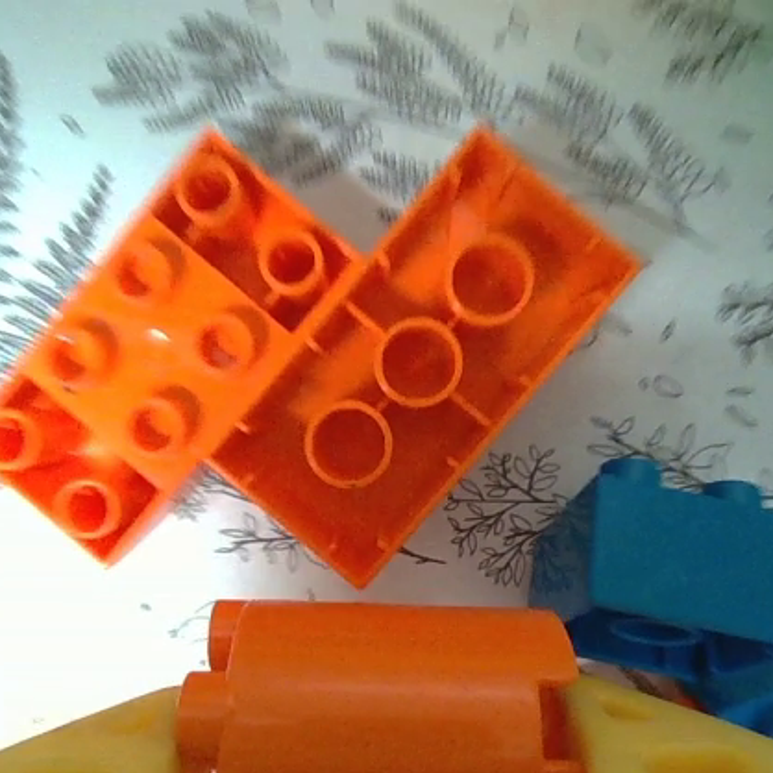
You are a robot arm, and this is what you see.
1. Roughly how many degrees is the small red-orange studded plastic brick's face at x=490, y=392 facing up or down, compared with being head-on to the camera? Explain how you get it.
Normal (right, down, forward): (0.03, -0.03, -1.00)
Result: Up by 1 degree.
